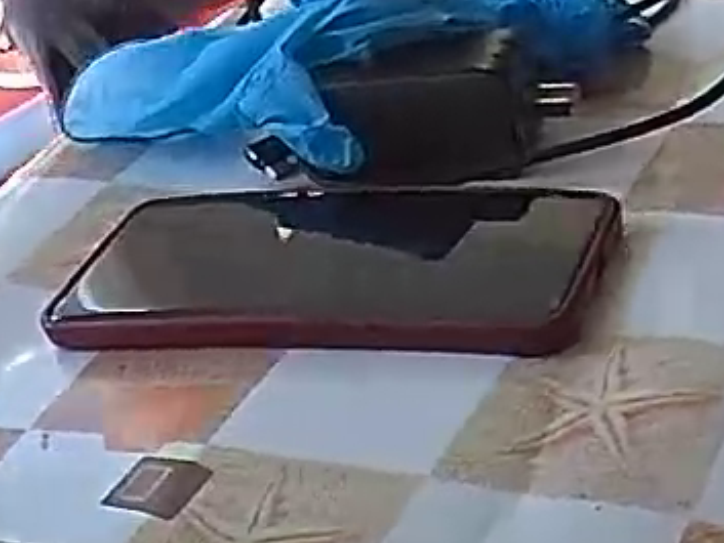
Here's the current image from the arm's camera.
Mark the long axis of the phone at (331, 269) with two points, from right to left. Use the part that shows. (621, 280) and (41, 281)
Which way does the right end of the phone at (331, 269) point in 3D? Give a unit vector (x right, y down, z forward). [0.91, 0.01, -0.40]
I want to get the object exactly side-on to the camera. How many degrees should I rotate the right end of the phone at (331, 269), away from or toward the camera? Turn it 27 degrees away from the camera
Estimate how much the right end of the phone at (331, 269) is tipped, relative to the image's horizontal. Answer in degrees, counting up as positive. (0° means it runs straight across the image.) 0
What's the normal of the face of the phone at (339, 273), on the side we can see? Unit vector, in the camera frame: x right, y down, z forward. [-0.22, -0.83, -0.51]
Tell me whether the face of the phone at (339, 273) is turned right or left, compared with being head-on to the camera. Left
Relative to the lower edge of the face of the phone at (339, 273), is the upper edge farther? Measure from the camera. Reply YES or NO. YES
